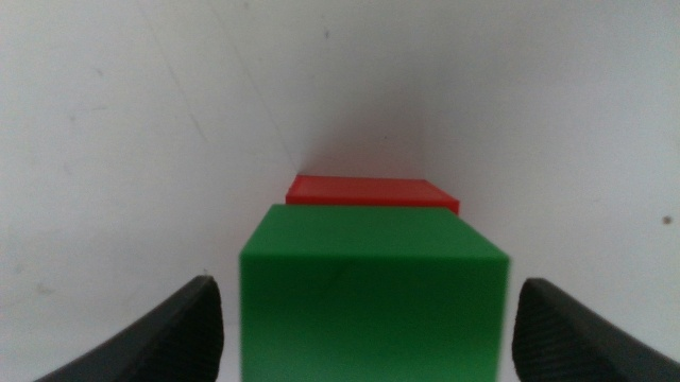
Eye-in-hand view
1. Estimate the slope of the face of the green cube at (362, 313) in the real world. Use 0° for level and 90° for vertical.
4 degrees
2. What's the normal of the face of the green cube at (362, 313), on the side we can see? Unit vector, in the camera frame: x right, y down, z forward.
(0.07, 0.07, -1.00)
